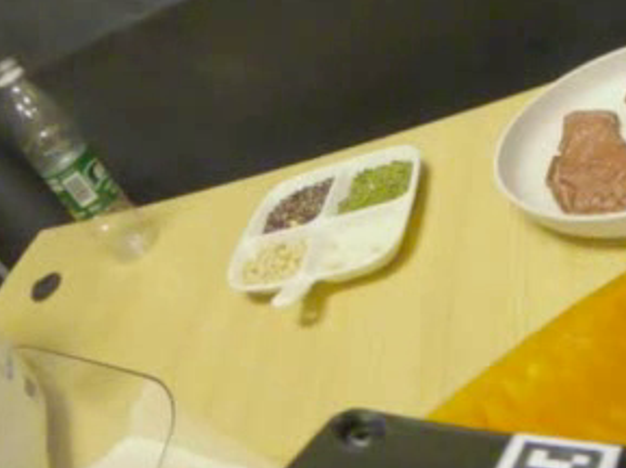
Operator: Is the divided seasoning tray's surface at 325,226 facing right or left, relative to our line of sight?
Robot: Left
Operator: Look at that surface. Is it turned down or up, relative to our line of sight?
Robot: Up
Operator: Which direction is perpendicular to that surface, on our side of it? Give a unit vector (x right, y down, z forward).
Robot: [-0.53, -0.71, -0.45]
